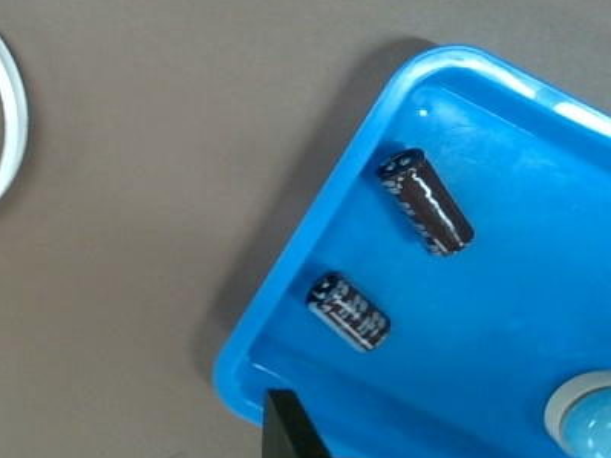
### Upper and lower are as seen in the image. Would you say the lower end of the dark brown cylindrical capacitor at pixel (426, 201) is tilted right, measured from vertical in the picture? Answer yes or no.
yes

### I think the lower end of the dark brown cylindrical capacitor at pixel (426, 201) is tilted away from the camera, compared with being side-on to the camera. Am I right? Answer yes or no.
yes

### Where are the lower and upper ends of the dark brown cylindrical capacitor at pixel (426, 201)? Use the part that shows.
(458, 250) and (395, 155)

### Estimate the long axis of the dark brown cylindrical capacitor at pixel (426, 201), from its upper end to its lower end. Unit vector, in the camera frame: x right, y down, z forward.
(0.53, 0.77, 0.37)

